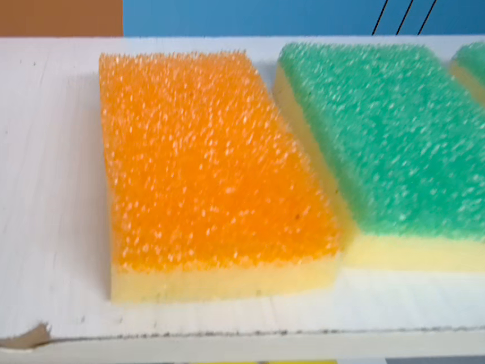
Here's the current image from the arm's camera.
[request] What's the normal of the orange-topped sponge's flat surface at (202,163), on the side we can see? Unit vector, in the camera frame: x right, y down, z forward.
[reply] x=0.19, y=-0.78, z=-0.60
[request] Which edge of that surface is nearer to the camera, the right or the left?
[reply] left
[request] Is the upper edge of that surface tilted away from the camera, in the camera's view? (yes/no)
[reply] yes
